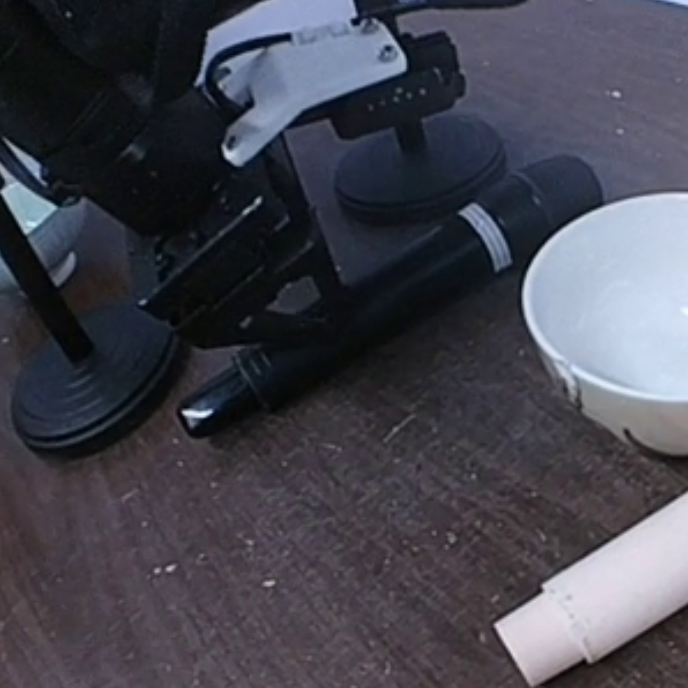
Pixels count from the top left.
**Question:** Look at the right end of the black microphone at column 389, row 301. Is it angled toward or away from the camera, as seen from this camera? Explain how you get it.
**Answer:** Ends: right column 593, row 173; left column 191, row 438
Axis, left to right (right, down, forward): (0.83, -0.56, 0.08)
Result: Away

